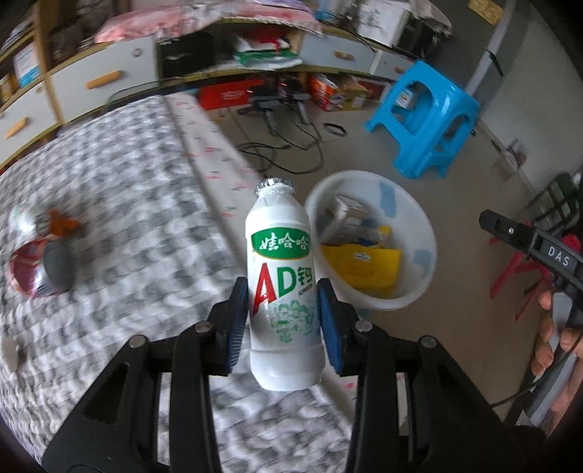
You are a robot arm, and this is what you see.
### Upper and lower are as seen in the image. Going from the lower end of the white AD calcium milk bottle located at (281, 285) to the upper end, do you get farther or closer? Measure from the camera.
farther

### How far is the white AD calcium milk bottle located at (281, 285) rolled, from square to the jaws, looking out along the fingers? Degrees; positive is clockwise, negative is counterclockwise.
-6

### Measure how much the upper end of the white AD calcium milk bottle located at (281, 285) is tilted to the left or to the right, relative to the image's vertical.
4° left

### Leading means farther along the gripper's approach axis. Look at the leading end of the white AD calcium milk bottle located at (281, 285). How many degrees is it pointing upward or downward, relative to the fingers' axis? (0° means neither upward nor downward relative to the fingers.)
53° up

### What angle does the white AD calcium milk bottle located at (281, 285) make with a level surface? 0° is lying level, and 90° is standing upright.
8°

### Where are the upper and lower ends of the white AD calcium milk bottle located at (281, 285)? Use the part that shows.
(273, 177) and (290, 390)

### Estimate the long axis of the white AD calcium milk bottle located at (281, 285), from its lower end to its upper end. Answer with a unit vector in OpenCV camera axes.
[-0.09, -0.94, 0.33]

